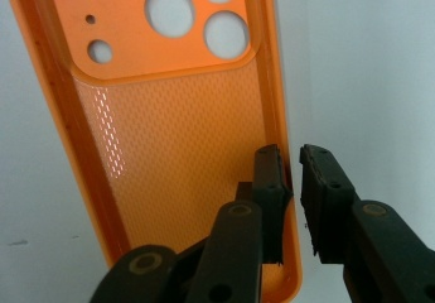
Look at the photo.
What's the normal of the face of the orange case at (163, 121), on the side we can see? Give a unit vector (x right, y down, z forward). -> x=0.05, y=0.23, z=-0.97
